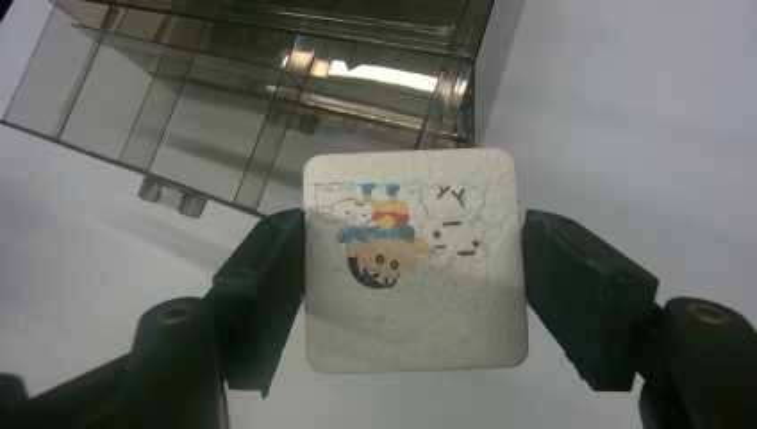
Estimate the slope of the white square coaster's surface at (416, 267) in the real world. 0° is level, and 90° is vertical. 16 degrees
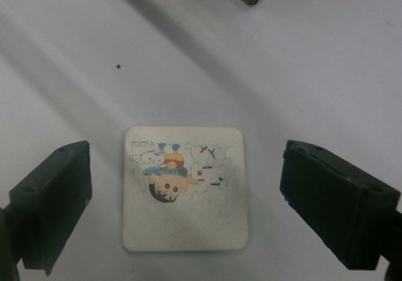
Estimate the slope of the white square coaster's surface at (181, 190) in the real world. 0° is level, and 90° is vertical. 1 degree
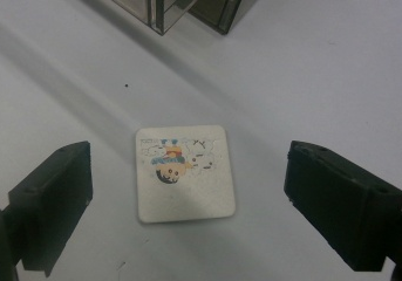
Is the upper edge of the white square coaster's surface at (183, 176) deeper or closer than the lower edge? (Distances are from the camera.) deeper
